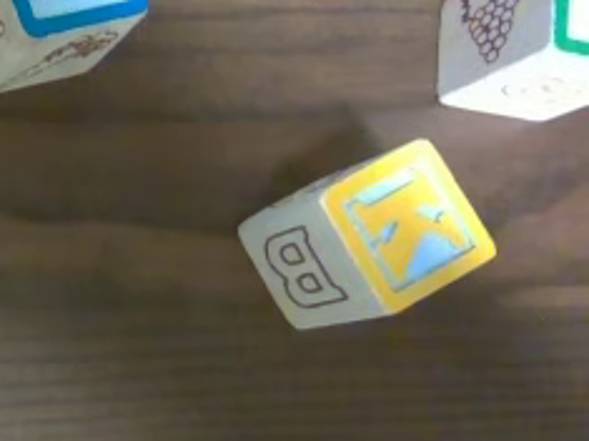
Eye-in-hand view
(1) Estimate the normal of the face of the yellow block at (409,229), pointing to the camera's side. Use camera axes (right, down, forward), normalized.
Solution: [0.56, -0.23, -0.79]
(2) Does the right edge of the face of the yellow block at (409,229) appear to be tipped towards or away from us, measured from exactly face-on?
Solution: away from us
